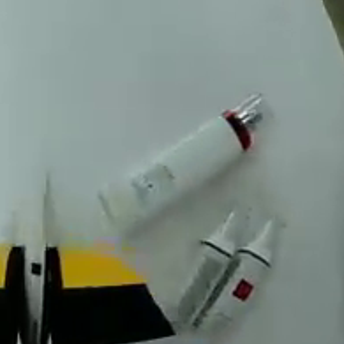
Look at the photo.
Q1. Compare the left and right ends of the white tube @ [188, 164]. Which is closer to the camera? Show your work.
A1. Ends: right [266, 106]; left [106, 216]
Axis, left to right (right, down, forward): (0.81, -0.52, 0.28)
Result: left

